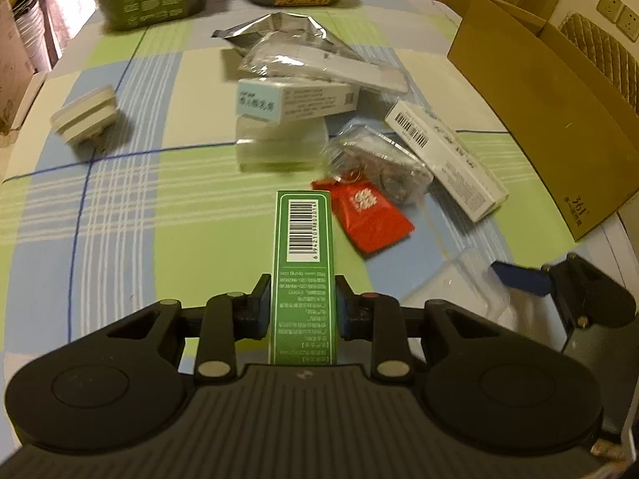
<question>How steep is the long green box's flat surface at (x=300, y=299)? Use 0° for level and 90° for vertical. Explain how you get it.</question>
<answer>Normal (right, down, forward): [0.04, -0.52, -0.86]
Up: [0.16, -0.42, -0.89]
Result: 10°.</answer>
